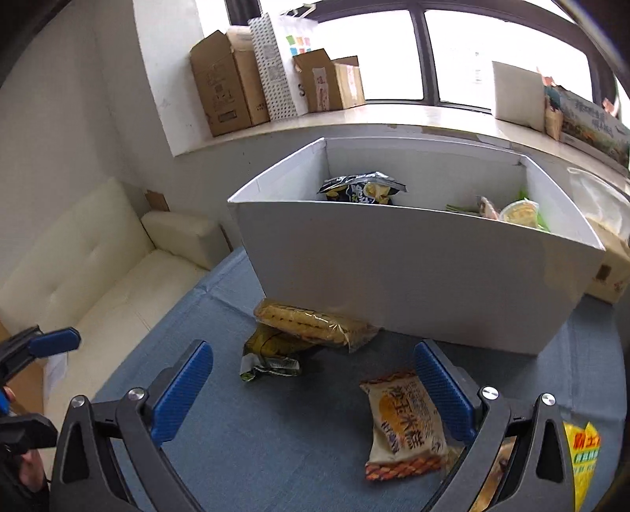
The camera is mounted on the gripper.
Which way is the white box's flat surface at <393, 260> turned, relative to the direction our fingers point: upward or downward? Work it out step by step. Normal (right, down, forward): x=-0.40, y=0.62, z=-0.68
Fingers: x=-0.02, y=-0.19, z=0.98
Result: down
